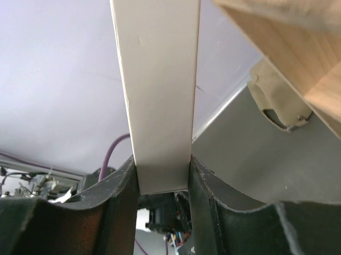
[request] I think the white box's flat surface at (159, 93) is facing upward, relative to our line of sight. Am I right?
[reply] Nope
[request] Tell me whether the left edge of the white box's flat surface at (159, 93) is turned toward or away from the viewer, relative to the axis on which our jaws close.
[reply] Toward the viewer
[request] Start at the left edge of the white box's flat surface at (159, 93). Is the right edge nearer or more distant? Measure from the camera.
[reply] More distant
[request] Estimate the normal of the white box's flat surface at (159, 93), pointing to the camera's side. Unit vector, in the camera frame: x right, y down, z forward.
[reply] x=0.17, y=0.55, z=-0.82
